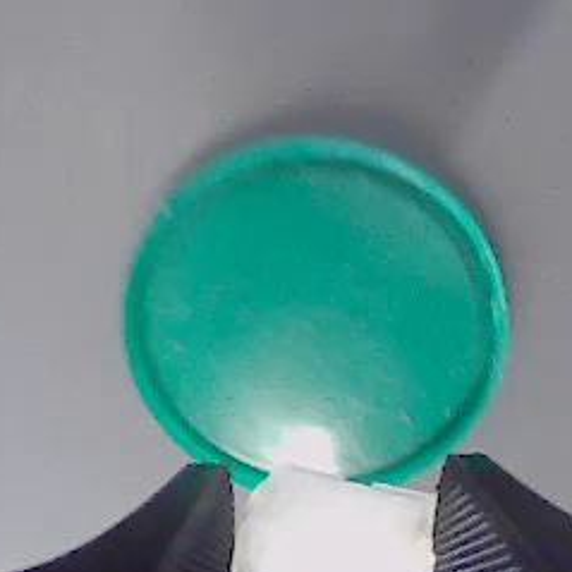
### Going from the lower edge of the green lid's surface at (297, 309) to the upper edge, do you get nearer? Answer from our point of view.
Yes

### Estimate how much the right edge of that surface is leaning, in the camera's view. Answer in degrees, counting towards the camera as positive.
4

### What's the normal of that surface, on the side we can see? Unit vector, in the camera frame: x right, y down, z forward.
x=-0.09, y=0.15, z=-0.98

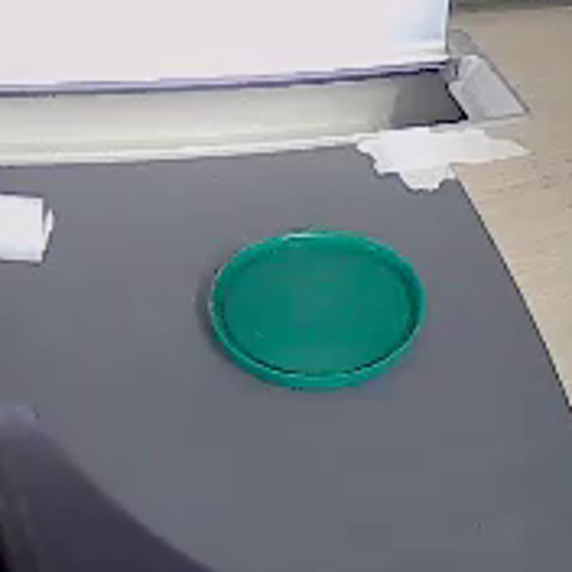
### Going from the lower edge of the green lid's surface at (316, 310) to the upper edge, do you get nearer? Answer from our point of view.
No

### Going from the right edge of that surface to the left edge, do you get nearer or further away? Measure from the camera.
Nearer

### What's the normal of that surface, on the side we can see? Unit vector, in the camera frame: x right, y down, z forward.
x=0.14, y=-0.72, z=-0.68

